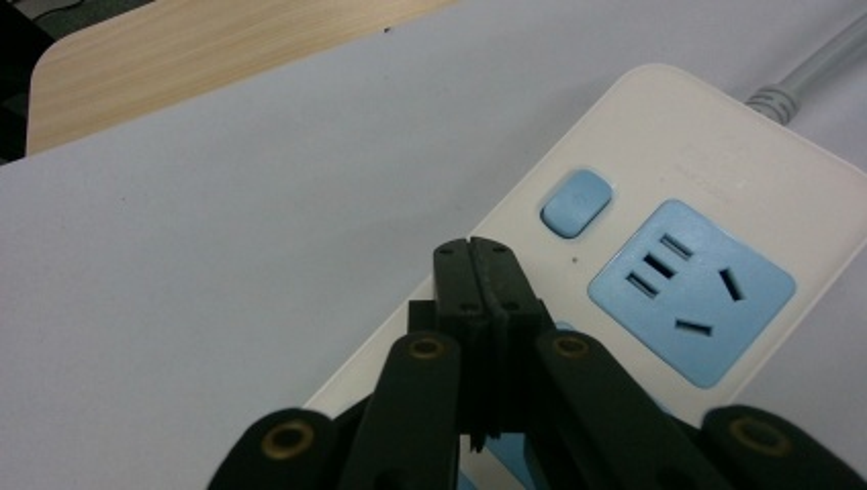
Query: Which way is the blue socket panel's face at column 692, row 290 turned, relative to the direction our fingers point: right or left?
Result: left
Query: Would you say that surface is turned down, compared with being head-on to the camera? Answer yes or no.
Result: no
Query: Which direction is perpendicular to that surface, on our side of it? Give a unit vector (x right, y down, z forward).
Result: [-0.17, -0.30, -0.94]
